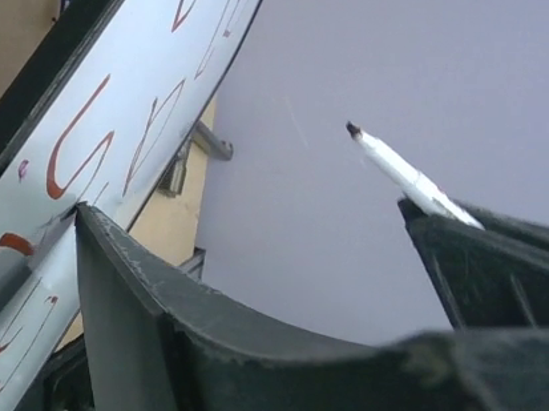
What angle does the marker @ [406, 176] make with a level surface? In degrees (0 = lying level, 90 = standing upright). 41 degrees
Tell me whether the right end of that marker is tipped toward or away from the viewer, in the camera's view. Away
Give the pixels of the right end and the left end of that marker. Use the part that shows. [474, 234] and [345, 124]
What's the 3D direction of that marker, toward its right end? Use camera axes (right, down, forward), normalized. x=0.64, y=0.56, z=0.52
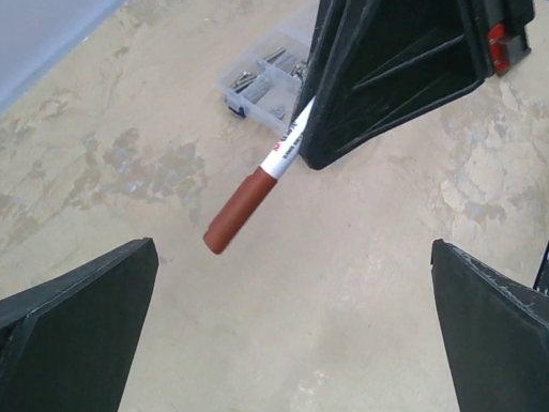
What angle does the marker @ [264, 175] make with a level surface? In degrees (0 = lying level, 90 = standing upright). 26 degrees
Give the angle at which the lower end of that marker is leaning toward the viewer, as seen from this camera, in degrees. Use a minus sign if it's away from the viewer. -8
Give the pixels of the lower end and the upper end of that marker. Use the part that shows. [209, 249] and [319, 104]
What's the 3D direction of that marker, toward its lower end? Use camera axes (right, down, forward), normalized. x=-0.60, y=0.78, z=0.17
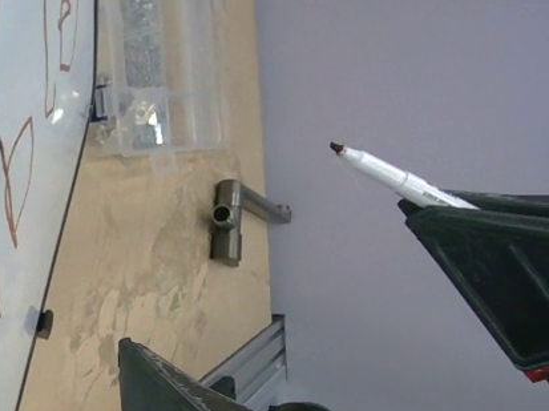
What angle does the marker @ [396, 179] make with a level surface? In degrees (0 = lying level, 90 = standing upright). 40 degrees
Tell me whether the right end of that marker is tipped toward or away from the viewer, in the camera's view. Away
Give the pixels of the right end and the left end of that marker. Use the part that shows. [471, 215] and [329, 146]
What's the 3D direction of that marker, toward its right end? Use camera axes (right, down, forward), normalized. x=0.81, y=0.44, z=0.40
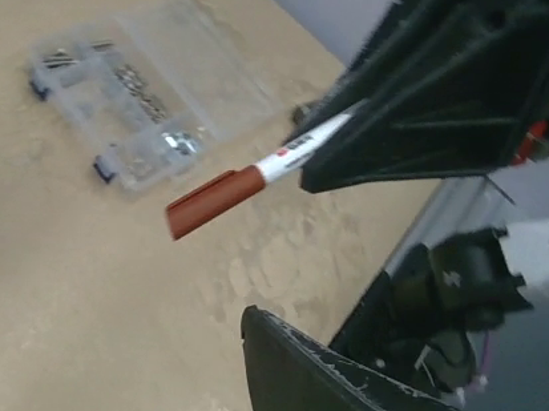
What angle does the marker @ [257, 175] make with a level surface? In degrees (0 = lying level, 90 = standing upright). 27 degrees
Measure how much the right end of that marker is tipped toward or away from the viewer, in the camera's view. 17 degrees away
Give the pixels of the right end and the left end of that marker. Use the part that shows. [355, 117] and [167, 228]
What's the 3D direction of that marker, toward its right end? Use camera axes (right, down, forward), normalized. x=0.82, y=-0.50, z=0.28
